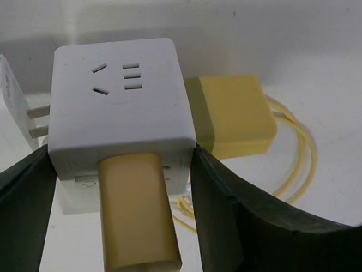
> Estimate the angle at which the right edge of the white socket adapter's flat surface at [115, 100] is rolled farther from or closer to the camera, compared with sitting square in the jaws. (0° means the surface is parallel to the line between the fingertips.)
closer to the camera by 1 degree
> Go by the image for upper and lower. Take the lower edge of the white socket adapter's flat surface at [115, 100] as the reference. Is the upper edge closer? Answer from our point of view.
no
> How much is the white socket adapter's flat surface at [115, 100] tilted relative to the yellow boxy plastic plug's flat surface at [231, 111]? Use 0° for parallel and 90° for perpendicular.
2 degrees
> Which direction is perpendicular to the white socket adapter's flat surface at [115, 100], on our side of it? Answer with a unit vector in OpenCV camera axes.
(0.08, -0.52, -0.85)
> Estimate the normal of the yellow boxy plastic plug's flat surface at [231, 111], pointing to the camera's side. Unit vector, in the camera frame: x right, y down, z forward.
(0.09, -0.49, -0.87)
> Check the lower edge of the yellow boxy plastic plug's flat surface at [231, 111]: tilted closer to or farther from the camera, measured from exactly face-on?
closer to the camera
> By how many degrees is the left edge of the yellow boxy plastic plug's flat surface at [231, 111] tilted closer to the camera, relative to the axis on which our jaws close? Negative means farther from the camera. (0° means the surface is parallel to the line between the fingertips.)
-1
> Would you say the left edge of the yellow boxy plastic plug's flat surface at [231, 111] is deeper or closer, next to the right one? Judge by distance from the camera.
closer
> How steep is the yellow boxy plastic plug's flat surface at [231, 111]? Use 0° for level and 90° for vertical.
65 degrees
